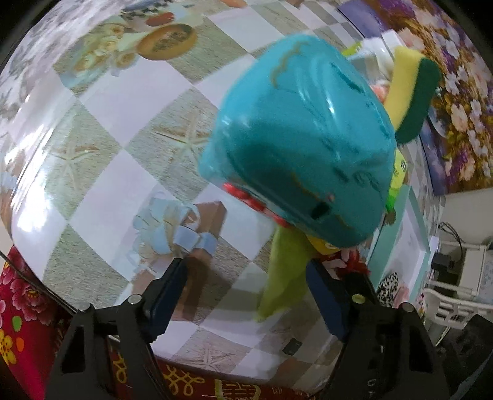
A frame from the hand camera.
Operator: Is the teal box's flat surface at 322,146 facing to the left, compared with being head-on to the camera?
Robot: no
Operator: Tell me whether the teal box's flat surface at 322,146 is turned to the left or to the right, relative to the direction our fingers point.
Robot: right
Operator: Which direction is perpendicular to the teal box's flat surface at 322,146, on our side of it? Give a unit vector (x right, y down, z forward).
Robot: (0.31, 0.10, -0.95)
